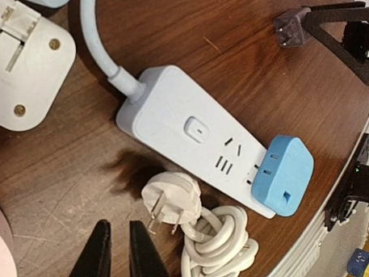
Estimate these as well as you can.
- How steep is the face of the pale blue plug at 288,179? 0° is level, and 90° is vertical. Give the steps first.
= Normal (right, down, forward): (0.61, 0.20, -0.77)
Up: (0.61, 0.20, -0.77)
Result: 0 degrees
